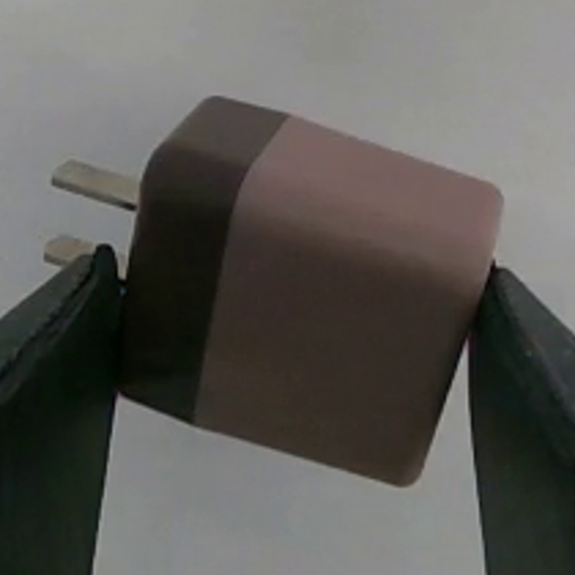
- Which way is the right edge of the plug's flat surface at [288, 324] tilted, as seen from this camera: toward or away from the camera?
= toward
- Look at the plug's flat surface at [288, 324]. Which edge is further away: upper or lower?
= lower
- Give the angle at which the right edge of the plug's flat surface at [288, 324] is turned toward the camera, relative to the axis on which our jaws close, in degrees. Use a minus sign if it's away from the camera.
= 9
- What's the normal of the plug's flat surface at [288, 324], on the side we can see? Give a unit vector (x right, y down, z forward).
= x=-0.22, y=0.51, z=-0.83
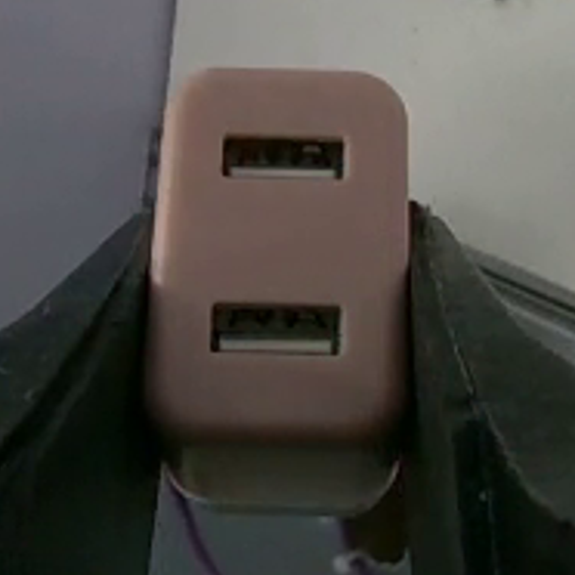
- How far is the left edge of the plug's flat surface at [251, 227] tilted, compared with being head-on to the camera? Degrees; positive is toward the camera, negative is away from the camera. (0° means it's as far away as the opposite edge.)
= -3
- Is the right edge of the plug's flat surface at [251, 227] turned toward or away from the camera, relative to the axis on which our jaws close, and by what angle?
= 1° away
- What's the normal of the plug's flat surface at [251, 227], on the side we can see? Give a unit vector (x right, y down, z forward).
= x=-0.03, y=-0.24, z=-0.97
